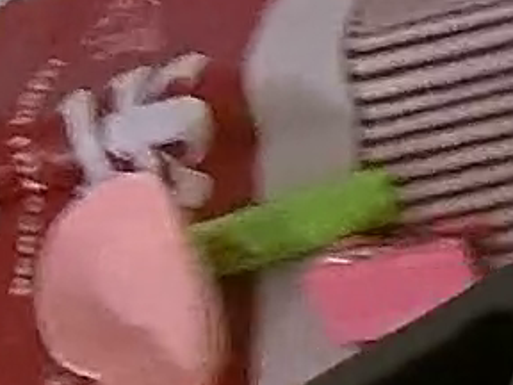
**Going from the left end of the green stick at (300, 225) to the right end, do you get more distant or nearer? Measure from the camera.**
Nearer.

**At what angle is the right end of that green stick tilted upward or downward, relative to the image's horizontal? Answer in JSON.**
{"direction": "up", "degrees": 19}

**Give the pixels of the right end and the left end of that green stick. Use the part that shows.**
(403, 189) and (198, 261)

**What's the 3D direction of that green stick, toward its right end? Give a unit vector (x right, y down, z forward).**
x=0.91, y=-0.32, z=-0.27

